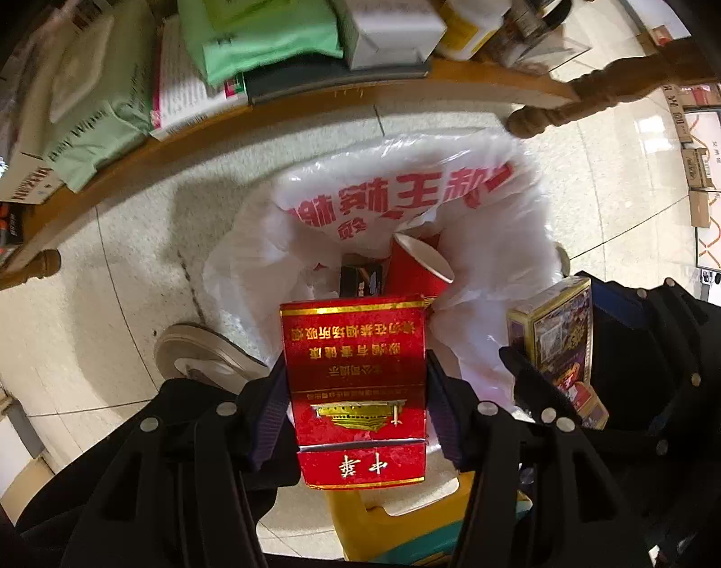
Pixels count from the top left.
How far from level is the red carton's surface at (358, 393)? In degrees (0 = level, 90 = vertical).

14 degrees

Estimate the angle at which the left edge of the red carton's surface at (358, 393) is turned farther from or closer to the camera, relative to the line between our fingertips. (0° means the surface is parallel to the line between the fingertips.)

1 degree farther

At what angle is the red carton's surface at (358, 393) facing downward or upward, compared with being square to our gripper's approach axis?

16 degrees up

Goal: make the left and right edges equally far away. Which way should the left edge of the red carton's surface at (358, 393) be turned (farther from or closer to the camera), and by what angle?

0 degrees

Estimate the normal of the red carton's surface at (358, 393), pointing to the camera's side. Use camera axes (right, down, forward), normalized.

x=0.01, y=-0.02, z=-1.00

